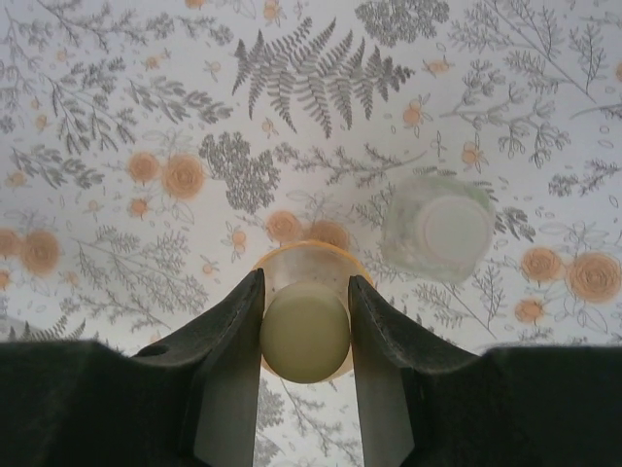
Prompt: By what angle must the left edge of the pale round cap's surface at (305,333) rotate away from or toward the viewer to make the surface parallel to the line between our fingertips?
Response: Turn it 1° toward the viewer

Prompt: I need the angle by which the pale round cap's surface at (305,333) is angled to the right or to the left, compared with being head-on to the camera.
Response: 2° to the left

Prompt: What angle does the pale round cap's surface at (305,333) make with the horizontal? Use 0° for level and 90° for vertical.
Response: 14°

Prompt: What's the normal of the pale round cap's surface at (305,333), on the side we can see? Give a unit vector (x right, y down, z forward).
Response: (-0.03, -0.16, -0.99)

